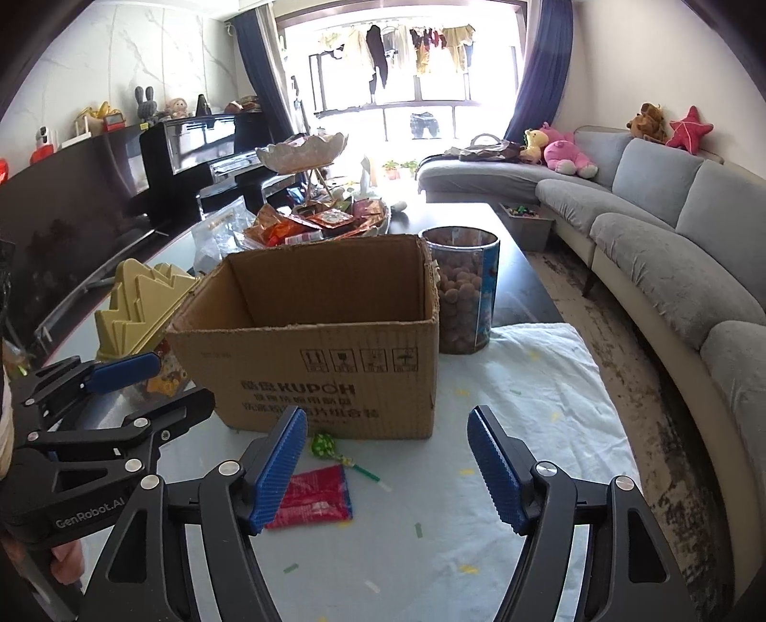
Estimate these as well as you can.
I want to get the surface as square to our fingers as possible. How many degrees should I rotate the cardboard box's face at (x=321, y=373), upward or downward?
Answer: Turn it 26° upward.
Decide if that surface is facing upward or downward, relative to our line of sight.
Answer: Downward.
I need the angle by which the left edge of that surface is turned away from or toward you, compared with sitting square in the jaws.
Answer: 3° away from me.
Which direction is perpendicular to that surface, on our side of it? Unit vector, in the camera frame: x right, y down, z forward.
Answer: (-0.06, 0.61, -0.79)
